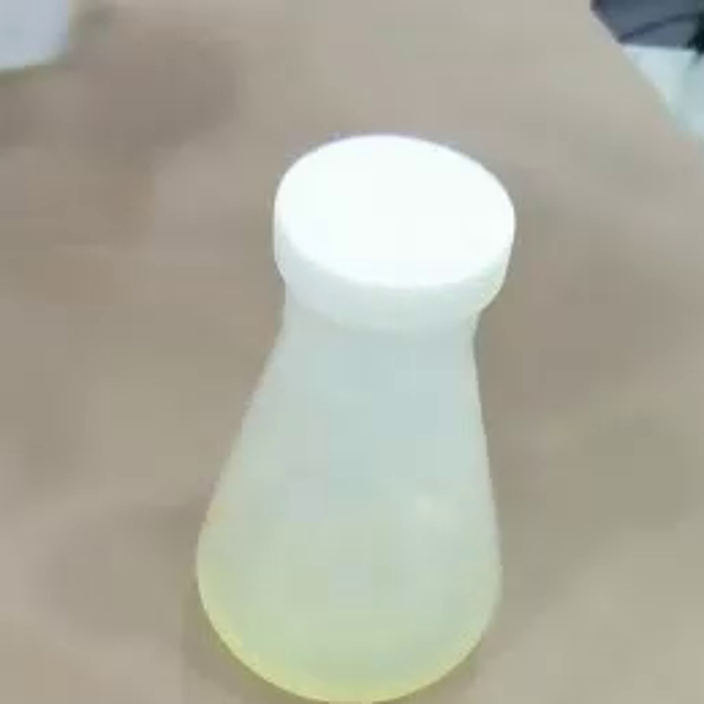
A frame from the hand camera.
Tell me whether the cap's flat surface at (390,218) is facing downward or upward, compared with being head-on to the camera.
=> upward
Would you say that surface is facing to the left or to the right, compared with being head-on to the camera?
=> to the right
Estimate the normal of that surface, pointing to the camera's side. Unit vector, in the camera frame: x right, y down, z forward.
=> x=0.08, y=-0.67, z=-0.74
